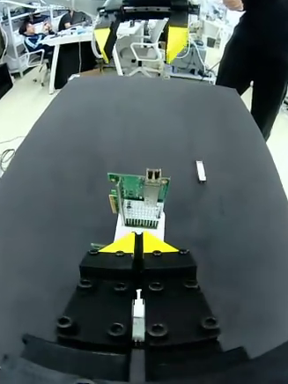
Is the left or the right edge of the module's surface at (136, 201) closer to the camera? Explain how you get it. Normal (right, down, forward): [-0.14, 0.83, -0.54]
Result: the right edge
